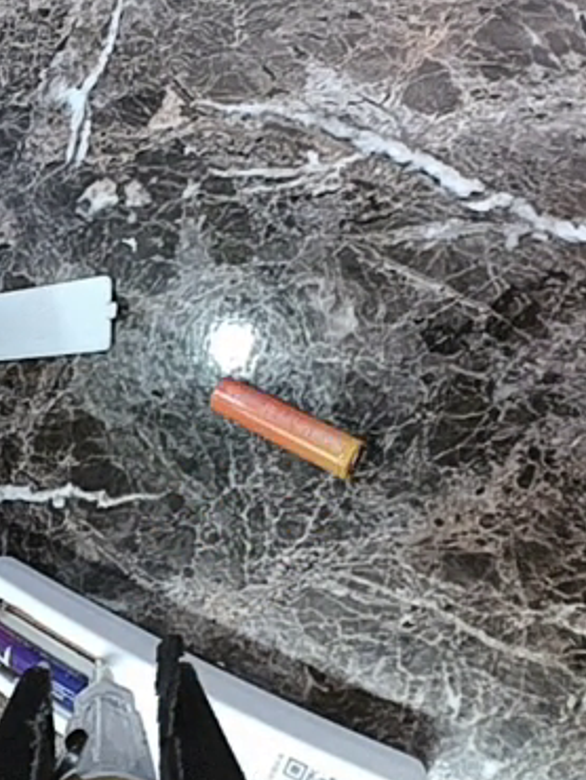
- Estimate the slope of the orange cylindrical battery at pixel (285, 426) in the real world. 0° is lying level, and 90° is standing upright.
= 3 degrees
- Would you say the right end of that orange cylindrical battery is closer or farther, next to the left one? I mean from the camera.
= closer
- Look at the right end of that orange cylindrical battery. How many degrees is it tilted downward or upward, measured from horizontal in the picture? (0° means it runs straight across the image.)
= 27 degrees down
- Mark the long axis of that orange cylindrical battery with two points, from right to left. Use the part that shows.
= (356, 461) and (215, 390)
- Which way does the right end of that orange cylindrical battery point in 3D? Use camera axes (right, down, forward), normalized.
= x=0.83, y=0.39, z=-0.40
